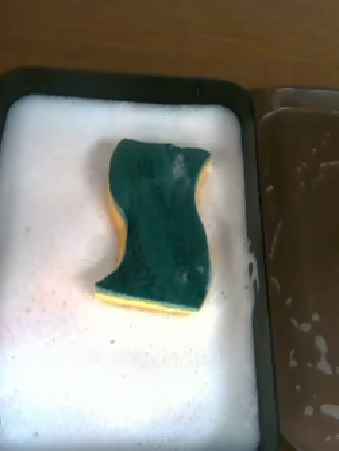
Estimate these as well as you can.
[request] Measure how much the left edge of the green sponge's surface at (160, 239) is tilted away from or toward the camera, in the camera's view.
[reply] 6 degrees toward
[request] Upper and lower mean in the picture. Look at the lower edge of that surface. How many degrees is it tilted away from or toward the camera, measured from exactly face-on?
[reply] 26 degrees toward
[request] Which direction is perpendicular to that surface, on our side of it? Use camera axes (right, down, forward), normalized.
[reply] x=0.12, y=-0.46, z=-0.88
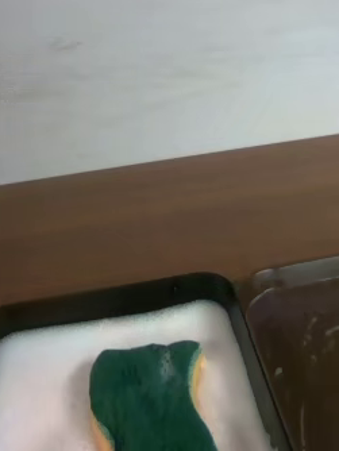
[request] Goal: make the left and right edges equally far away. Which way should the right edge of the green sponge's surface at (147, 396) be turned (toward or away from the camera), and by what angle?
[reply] turn it 8 degrees away from the camera
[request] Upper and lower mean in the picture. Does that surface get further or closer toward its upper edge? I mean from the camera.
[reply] further
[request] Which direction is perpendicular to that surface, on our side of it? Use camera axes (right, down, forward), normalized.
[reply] x=-0.07, y=-0.83, z=-0.55
